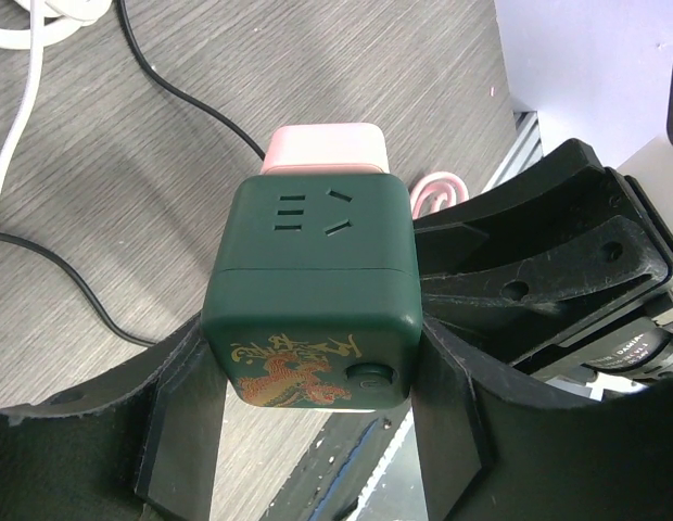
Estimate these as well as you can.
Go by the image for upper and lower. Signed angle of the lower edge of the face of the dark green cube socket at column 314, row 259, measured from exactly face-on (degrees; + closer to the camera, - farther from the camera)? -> 41
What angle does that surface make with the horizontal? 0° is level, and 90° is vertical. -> 67°.
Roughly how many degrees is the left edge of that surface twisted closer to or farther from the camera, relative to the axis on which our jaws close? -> Farther by 3°.
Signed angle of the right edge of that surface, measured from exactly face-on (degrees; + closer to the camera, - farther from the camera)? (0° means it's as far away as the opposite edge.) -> 5
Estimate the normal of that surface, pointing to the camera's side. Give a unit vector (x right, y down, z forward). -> x=-0.02, y=-0.65, z=-0.76
